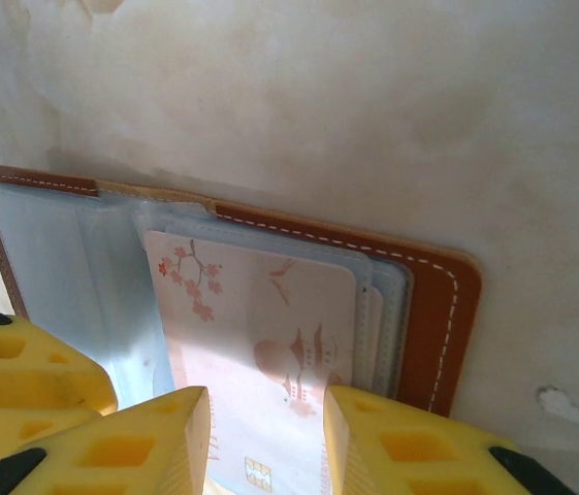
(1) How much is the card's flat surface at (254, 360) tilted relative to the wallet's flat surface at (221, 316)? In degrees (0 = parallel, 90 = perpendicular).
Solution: 1 deg
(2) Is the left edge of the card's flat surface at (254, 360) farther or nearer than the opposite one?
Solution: Farther
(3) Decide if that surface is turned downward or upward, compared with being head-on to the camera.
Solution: Down
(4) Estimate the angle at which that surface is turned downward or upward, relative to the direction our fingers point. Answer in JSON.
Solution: {"direction": "down", "degrees": 2}
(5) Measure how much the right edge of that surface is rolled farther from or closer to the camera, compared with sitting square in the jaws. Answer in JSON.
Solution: {"direction": "closer", "degrees": 29}
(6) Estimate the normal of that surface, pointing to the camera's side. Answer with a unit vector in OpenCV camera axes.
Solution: [-0.44, 0.39, -0.81]
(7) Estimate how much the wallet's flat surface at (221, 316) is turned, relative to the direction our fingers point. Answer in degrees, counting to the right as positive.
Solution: -29
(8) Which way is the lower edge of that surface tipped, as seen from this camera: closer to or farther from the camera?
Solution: Farther
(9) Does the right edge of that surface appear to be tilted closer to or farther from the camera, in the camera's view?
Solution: Closer
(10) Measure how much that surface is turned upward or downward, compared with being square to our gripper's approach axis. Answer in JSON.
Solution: {"direction": "none", "degrees": 0}
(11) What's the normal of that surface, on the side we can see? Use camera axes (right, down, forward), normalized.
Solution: [-0.43, 0.38, -0.82]
